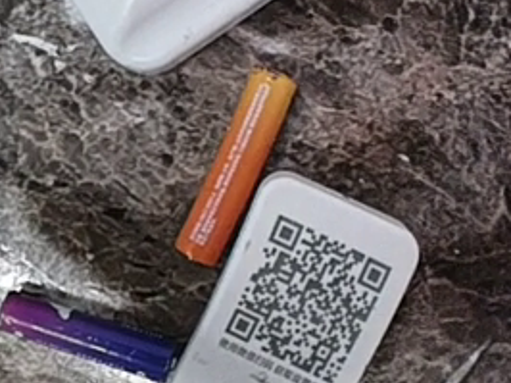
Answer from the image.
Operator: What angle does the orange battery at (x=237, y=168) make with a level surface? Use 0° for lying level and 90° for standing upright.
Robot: 1°.
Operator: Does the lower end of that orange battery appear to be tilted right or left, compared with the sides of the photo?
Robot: Left.
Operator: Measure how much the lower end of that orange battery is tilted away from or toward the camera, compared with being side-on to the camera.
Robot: Away by 4°.
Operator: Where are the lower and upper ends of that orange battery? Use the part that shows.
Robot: (x=192, y=260) and (x=278, y=73)
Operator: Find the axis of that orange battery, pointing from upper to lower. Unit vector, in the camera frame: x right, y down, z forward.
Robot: x=-0.44, y=0.89, z=0.09
